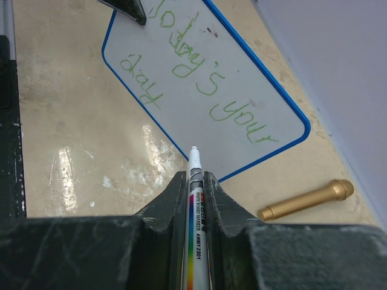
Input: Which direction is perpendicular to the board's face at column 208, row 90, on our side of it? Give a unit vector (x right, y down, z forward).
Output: x=-0.56, y=0.49, z=-0.67
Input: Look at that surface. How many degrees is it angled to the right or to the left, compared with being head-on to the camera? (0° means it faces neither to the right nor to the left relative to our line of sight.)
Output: to the left by 33 deg
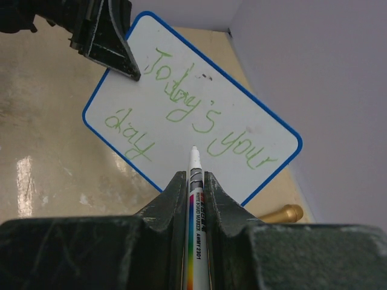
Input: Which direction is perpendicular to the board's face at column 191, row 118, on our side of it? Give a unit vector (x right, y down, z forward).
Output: x=-0.27, y=0.17, z=-0.95
